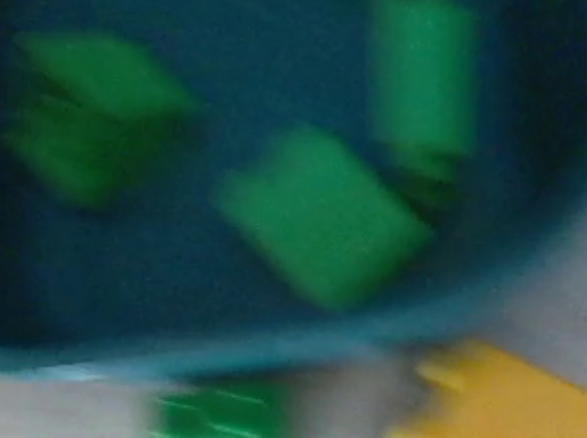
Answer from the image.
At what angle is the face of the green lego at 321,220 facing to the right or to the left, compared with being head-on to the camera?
to the left by 9°

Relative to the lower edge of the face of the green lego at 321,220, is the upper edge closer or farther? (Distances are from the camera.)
farther

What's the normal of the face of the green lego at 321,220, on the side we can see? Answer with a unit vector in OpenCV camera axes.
[-0.17, -0.41, -0.90]

